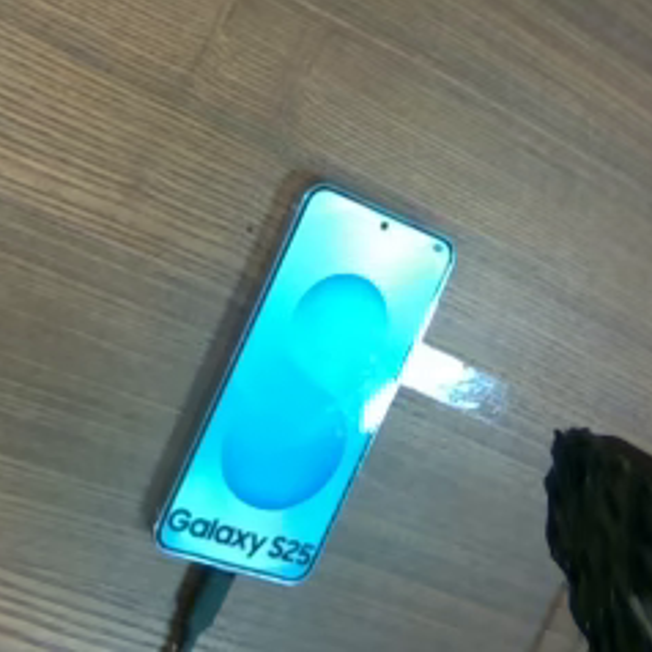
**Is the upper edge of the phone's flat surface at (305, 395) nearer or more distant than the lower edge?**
nearer

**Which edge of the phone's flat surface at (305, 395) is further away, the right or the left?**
right

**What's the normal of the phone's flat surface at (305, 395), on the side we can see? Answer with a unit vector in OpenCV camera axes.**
[0.46, 0.31, -0.83]

